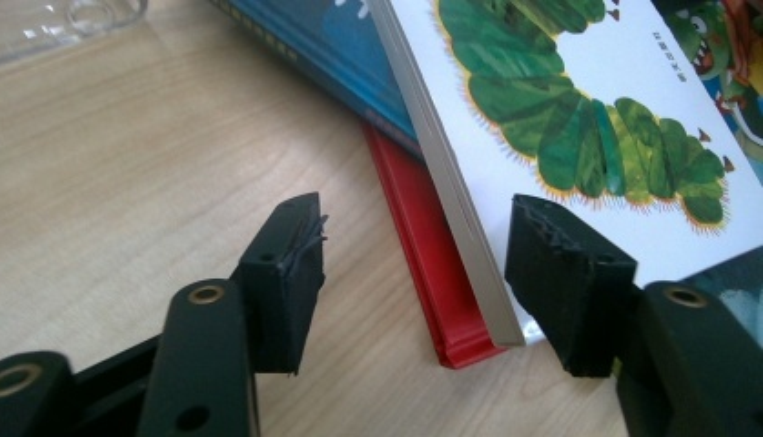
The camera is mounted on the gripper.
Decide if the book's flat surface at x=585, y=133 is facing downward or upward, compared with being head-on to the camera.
up
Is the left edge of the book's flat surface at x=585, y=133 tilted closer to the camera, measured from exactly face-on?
yes
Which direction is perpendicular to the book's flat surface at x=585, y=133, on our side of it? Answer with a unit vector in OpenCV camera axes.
(0.26, -0.31, -0.91)
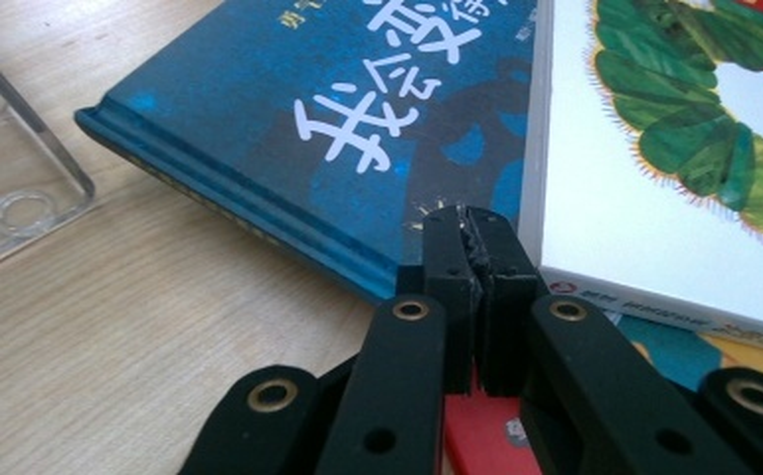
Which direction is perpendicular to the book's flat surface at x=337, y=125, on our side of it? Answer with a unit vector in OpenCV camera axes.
(0.10, -0.42, -0.90)
